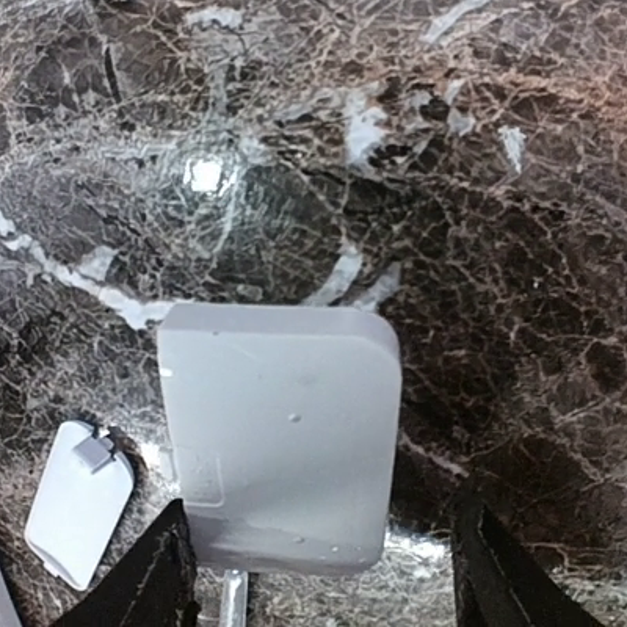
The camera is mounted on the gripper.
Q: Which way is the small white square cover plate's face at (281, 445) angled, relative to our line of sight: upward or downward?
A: Down.
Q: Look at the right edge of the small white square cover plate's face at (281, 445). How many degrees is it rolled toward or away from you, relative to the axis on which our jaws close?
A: Toward by 3 degrees.
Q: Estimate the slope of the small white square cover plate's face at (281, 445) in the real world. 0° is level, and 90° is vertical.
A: 20 degrees.
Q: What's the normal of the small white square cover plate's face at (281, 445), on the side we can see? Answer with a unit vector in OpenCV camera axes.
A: (-0.06, 0.37, -0.93)
